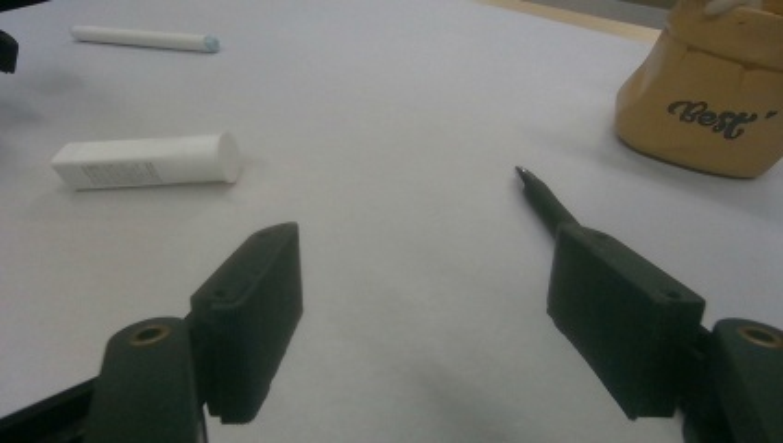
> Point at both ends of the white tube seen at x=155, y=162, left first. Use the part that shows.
x=52, y=166 and x=239, y=158
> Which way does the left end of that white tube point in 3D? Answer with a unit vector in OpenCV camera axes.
(-1.00, 0.04, 0.04)
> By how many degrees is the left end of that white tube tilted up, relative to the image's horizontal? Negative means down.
-3
